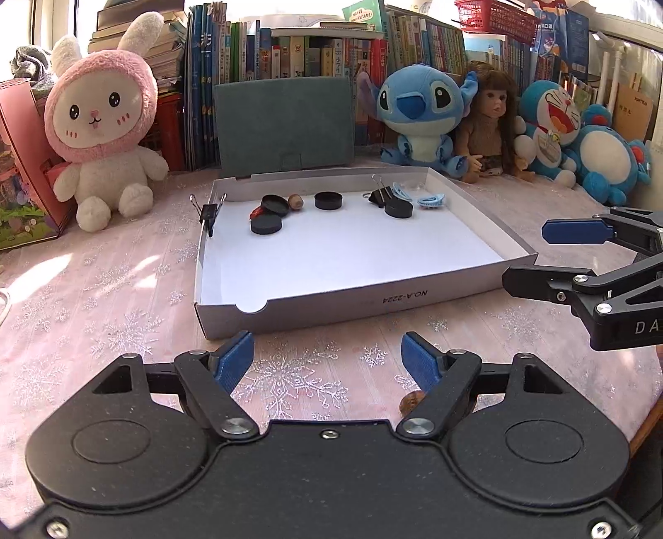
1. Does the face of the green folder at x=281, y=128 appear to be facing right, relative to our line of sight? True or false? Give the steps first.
Normal (right, down, forward): [0.32, 0.39, -0.86]
Result: true
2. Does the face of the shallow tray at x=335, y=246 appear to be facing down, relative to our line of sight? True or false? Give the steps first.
Normal (right, down, forward): [0.06, -0.77, -0.63]
Result: false
